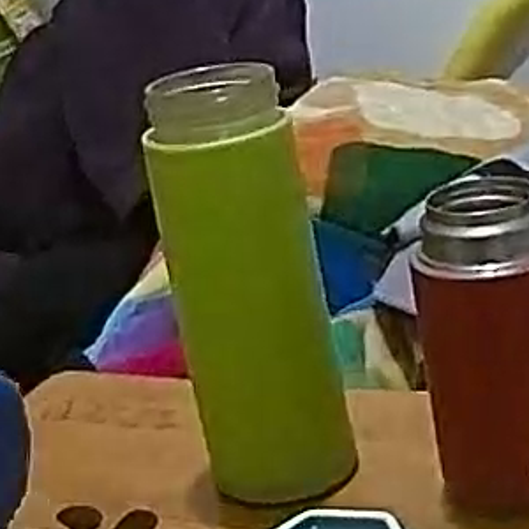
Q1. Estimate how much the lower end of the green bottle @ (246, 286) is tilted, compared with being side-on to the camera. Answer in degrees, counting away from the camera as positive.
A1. 21

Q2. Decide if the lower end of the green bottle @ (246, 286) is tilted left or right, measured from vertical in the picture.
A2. Right.

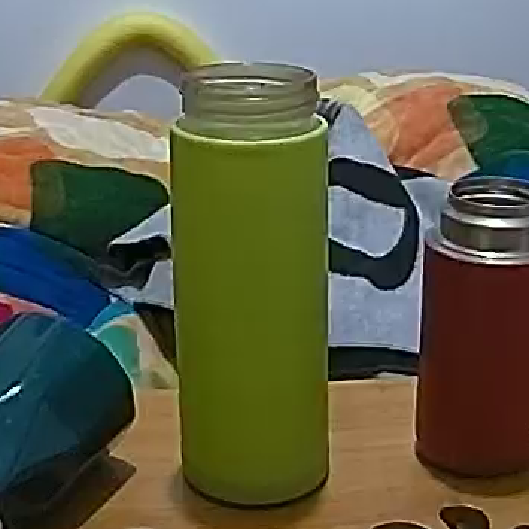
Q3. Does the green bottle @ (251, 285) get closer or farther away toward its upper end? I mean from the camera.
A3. Closer.

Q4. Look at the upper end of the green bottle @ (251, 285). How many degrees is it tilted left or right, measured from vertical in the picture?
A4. Left by 3 degrees.

